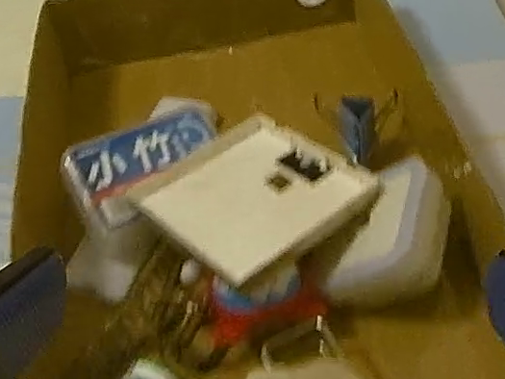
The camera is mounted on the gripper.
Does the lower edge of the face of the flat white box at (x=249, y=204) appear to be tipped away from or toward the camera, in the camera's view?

Toward.

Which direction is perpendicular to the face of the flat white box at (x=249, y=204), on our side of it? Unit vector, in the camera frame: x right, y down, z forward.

[-0.07, -0.73, -0.68]

